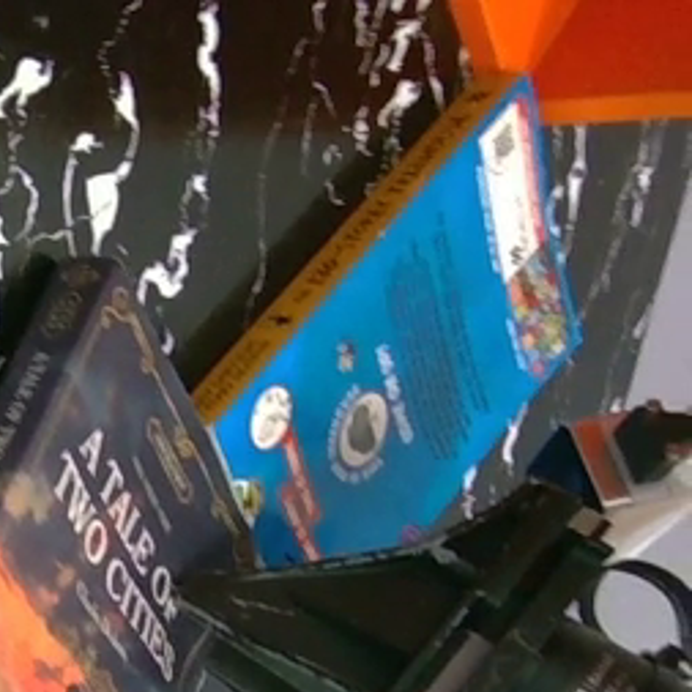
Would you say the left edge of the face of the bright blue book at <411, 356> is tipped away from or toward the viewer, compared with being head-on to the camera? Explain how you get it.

Normal (right, down, forward): [0.83, 0.14, -0.54]
Result: toward

